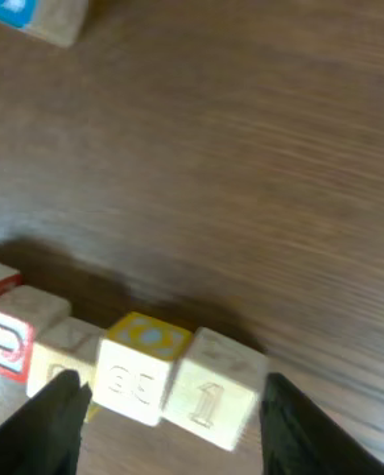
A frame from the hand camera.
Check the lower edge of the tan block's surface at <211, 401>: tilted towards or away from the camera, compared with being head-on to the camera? Away
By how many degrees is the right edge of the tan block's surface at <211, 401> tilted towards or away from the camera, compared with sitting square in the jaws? Towards by 19°
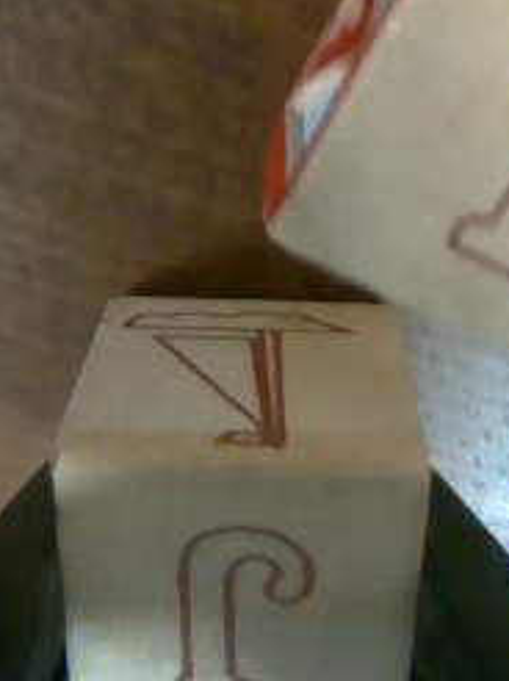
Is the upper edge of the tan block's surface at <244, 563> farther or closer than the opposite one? Closer
